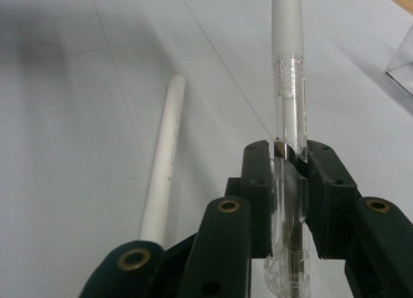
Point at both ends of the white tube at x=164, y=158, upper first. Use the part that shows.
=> x=178, y=75 and x=150, y=244
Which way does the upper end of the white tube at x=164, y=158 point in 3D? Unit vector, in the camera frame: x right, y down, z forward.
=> x=0.04, y=-0.81, z=0.59
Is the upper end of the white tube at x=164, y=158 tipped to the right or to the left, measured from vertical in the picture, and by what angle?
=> 9 degrees right
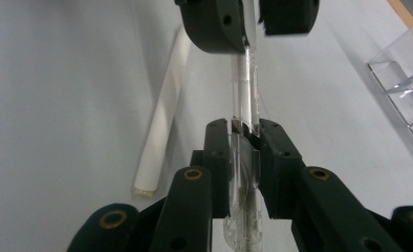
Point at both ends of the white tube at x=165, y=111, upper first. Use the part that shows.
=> x=186, y=28 and x=143, y=194
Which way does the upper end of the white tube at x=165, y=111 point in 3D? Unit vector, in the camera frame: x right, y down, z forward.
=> x=0.13, y=-0.87, z=0.47
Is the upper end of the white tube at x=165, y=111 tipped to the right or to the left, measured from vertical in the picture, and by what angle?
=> 14 degrees right
